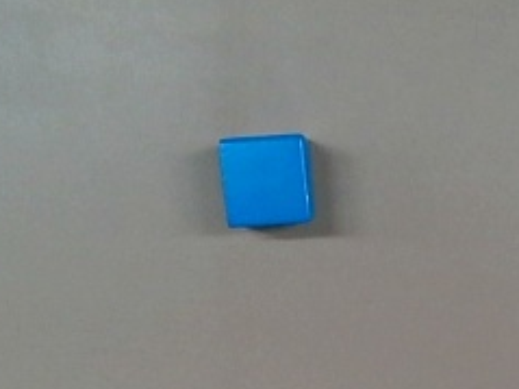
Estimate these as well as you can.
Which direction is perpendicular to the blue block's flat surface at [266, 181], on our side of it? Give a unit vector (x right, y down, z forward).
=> (-0.18, 0.11, -0.98)
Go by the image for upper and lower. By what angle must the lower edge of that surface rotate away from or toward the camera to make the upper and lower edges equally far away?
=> turn it 6 degrees toward the camera
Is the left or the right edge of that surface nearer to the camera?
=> right
